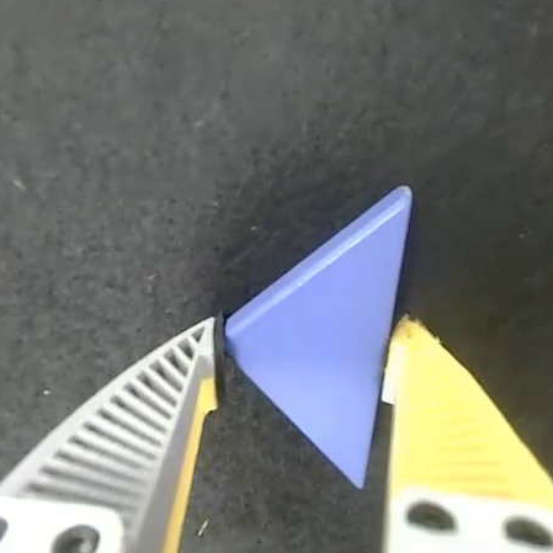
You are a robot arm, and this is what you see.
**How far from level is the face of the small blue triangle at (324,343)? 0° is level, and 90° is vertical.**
2 degrees

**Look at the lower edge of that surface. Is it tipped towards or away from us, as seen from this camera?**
Away from us

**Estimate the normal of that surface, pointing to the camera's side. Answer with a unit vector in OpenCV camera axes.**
[0.06, 0.40, -0.91]

